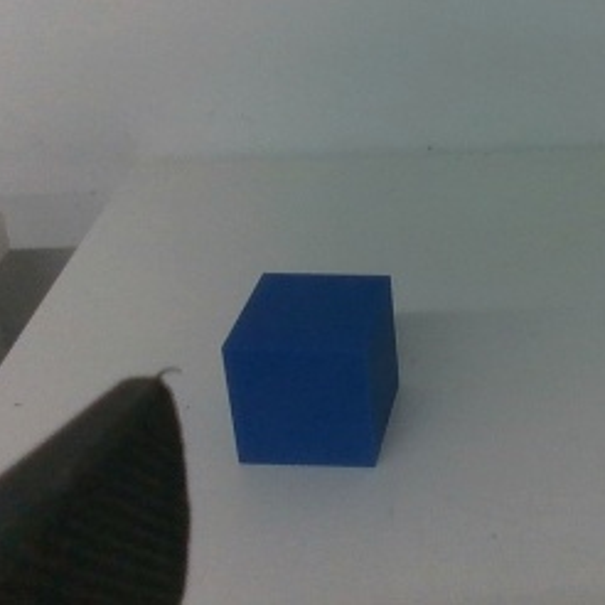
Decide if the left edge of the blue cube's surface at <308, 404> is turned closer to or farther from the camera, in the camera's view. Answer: farther from the camera
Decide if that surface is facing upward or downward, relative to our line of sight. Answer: downward
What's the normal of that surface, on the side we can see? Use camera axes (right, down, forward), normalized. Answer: [-0.23, 0.59, -0.77]
